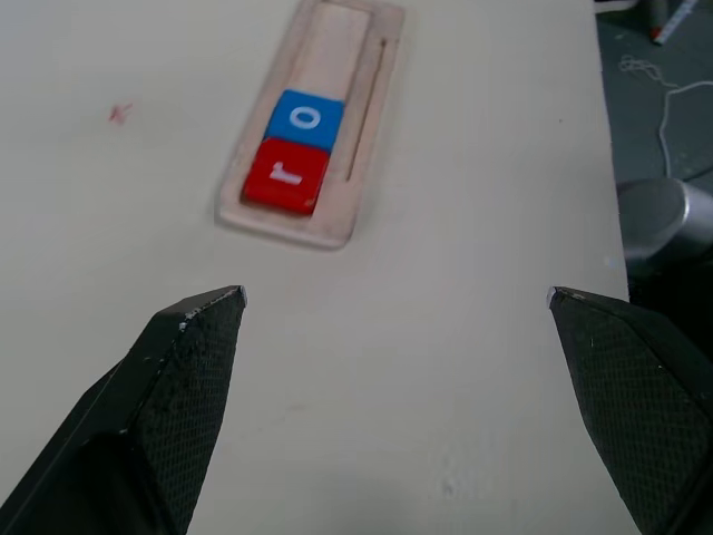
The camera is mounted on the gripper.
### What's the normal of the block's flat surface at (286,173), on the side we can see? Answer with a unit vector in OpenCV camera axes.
[0.17, -0.42, -0.89]

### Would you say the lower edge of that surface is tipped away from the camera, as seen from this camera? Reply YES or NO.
NO

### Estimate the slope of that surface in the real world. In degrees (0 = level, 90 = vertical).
1°

